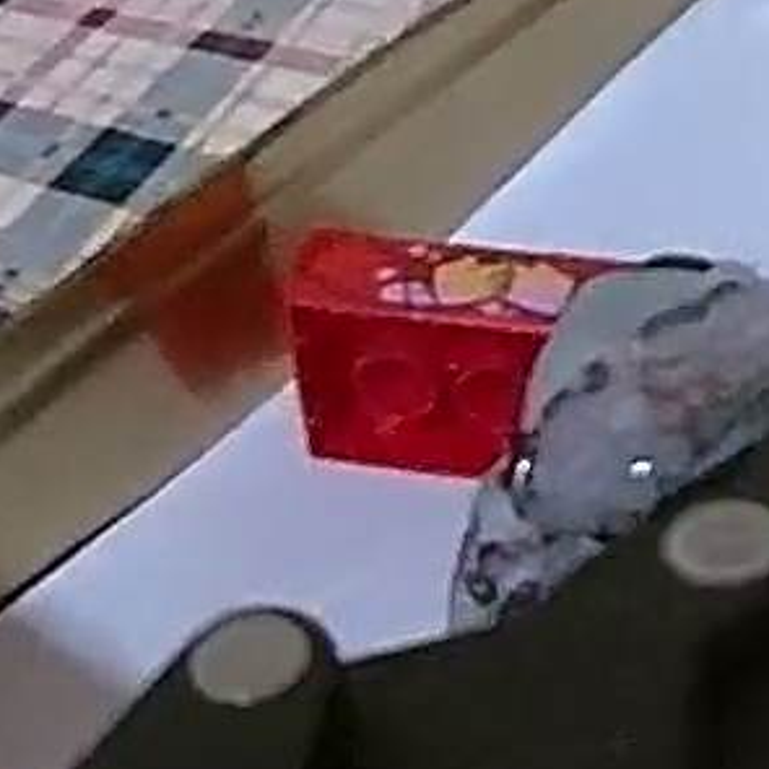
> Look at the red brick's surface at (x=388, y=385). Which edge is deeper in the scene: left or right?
left
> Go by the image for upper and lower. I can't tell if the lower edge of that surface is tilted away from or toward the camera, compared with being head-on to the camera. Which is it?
away
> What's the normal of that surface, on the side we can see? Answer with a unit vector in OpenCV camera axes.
[-0.27, 0.61, -0.74]
